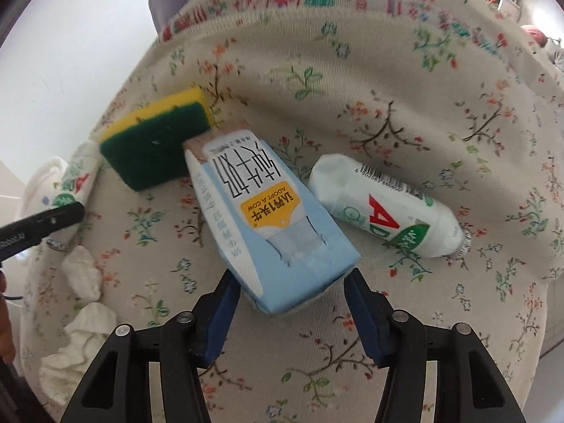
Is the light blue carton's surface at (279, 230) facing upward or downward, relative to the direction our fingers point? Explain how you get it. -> Normal (right, down, forward): x=0.03, y=-0.47, z=-0.88
Fingers: x=0.05, y=-0.24, z=0.97
Result: up
